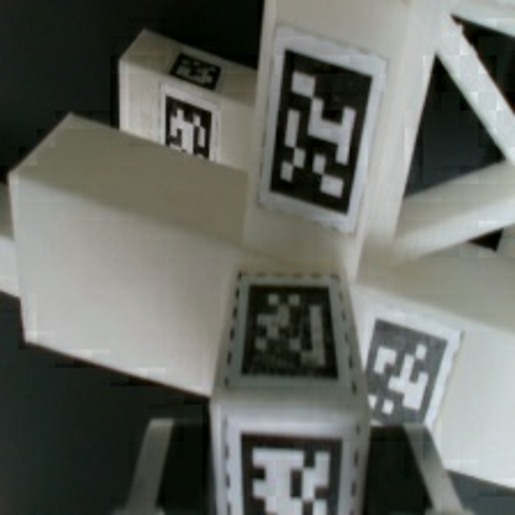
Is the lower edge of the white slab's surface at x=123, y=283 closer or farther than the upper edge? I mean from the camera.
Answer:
Farther.
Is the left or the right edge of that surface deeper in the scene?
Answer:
Left.
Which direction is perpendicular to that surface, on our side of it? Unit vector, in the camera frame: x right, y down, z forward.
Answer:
(-0.10, 0.45, -0.89)
